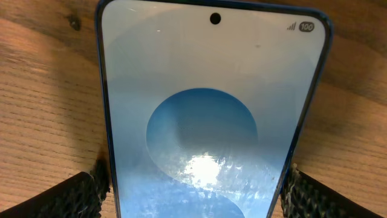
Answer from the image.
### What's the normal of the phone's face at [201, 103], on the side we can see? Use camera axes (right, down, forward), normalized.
x=-0.01, y=0.40, z=-0.92

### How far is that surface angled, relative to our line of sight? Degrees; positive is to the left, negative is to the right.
-2

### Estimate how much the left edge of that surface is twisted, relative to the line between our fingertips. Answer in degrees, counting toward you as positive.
0

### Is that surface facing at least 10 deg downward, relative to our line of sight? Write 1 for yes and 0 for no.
1

